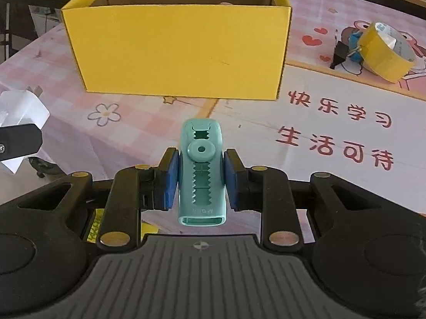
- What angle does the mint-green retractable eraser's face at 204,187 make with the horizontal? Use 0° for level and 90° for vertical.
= 26°
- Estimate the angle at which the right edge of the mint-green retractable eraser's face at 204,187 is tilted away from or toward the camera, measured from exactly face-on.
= toward by 2°
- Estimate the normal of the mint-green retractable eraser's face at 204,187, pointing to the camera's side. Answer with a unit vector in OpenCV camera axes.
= x=-0.01, y=-0.17, z=-0.99
